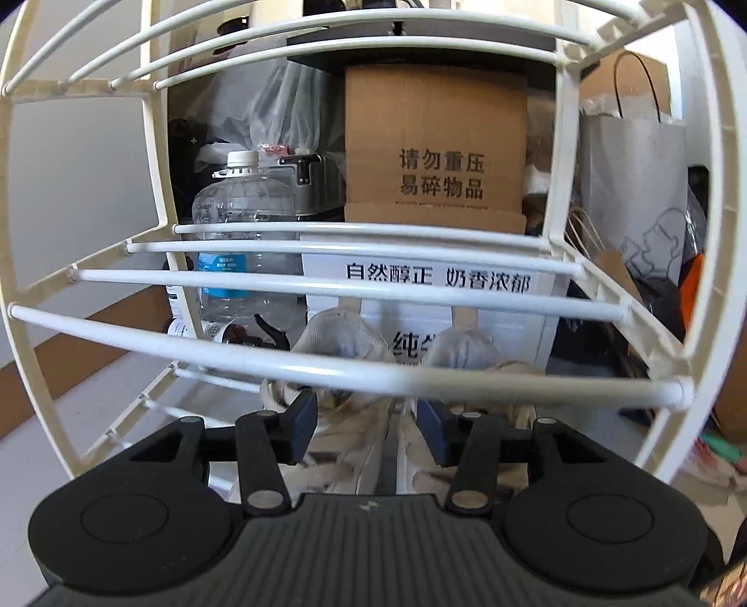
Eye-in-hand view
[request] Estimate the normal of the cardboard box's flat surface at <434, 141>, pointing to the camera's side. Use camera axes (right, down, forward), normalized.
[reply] [-0.08, 0.38, -0.92]
